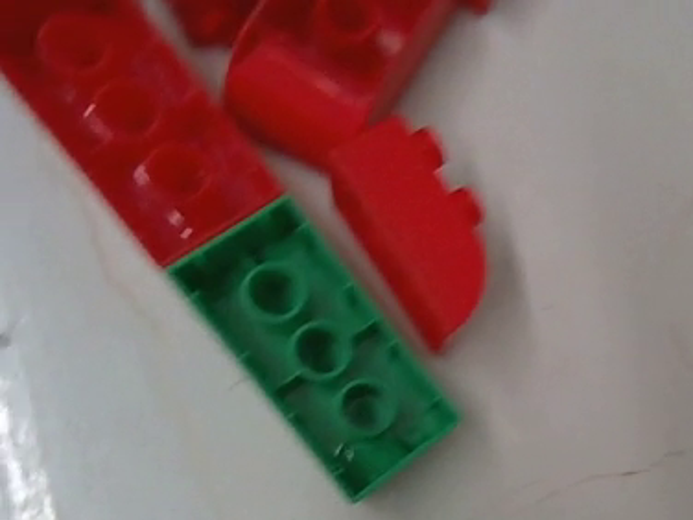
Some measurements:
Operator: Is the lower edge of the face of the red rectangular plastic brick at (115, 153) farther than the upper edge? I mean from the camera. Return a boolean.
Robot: False
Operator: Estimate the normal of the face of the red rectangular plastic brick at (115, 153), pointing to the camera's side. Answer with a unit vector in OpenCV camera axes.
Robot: x=-0.03, y=-0.27, z=-0.96
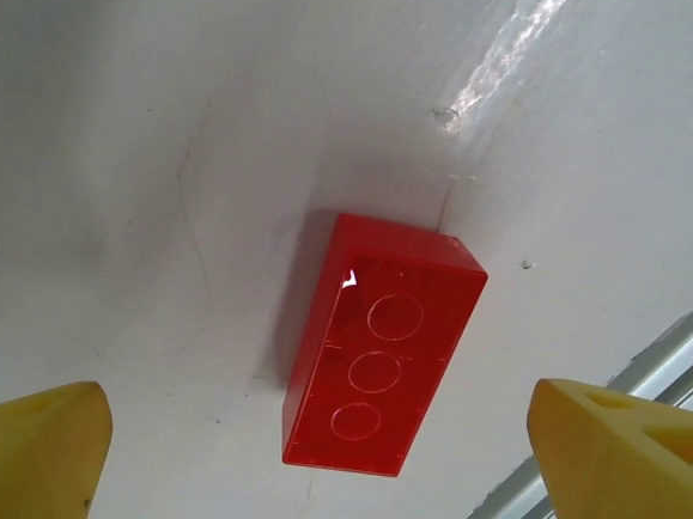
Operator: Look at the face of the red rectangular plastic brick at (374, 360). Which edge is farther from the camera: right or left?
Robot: The right edge.
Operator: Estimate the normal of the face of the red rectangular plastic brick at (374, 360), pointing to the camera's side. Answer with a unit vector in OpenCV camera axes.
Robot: x=0.13, y=0.45, z=-0.88
